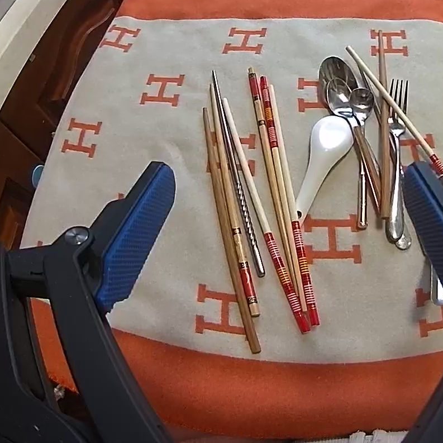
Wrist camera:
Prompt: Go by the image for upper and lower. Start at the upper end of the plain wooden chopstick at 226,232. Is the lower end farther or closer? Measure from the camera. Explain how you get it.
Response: Ends: lower 255,353; upper 205,108
Axis, upper to lower (right, down, forward): (0.16, 0.94, -0.30)
Result: Closer

